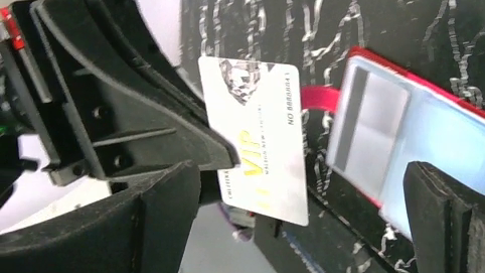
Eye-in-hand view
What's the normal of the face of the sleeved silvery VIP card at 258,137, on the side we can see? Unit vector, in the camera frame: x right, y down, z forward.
[-0.56, 0.42, -0.71]
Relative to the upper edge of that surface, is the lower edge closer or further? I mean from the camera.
Further.
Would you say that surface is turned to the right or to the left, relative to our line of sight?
Left.
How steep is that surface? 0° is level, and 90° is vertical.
32 deg.
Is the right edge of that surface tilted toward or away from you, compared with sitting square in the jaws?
Toward.
